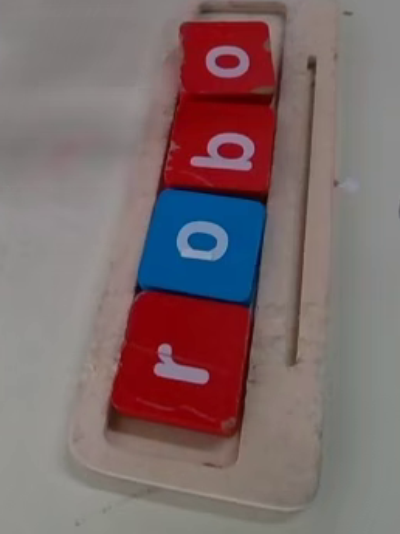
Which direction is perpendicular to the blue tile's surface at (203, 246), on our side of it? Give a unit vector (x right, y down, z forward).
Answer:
(-0.09, -0.42, -0.90)
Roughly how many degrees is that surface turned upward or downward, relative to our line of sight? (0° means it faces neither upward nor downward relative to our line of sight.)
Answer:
up by 27 deg
